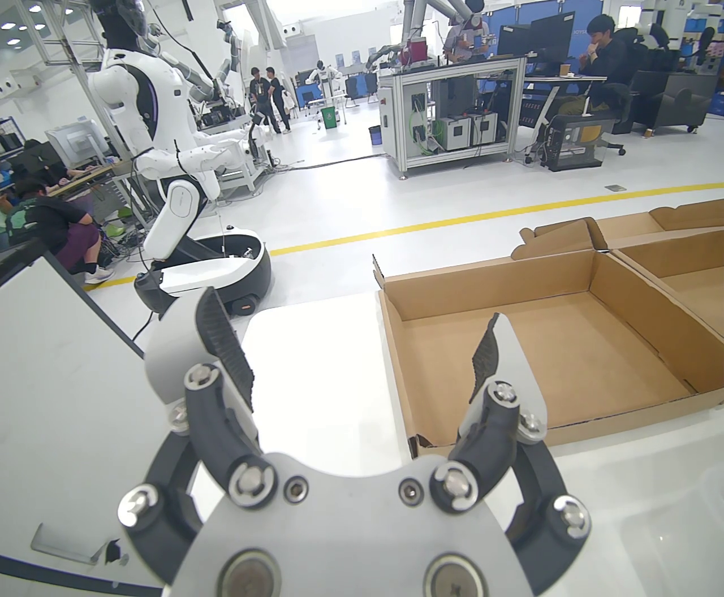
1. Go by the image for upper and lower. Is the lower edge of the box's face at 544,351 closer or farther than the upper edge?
Closer
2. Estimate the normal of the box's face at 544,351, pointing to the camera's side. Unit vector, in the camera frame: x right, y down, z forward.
x=-0.17, y=-0.77, z=-0.62
